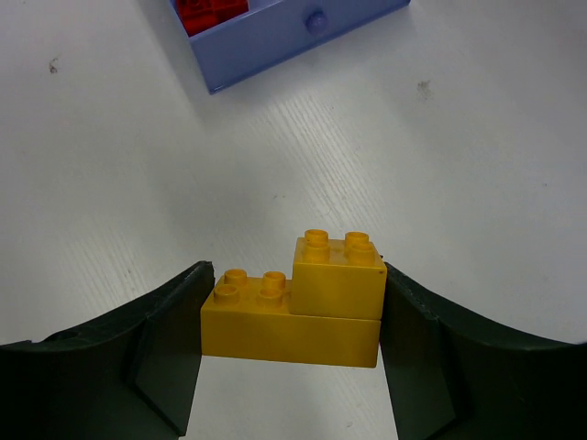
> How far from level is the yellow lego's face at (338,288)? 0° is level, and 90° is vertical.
24 degrees
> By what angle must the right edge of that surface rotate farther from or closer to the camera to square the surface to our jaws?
Turn it 2 degrees farther from the camera
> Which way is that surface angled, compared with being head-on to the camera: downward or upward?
Downward
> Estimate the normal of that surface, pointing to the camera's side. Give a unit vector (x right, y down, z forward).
(-0.05, 0.21, -0.98)
